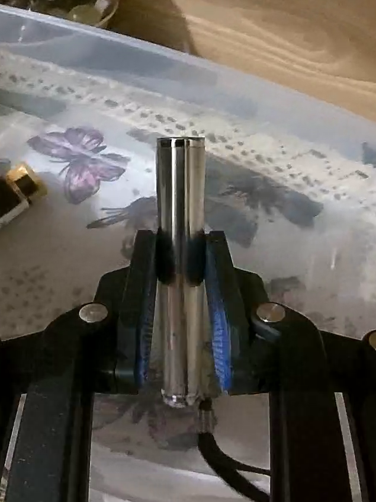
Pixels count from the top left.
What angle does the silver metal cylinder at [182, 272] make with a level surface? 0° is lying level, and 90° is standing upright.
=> 39°
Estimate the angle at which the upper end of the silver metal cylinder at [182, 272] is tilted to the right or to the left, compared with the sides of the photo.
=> 1° to the left
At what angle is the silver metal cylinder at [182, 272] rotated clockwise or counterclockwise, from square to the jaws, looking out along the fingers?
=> 1° counterclockwise
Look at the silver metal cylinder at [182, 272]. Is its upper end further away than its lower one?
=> Nope
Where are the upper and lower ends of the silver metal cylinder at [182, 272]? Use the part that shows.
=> [180, 137] and [183, 406]
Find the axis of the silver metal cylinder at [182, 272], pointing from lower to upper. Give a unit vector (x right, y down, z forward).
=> x=-0.01, y=-0.96, z=-0.28
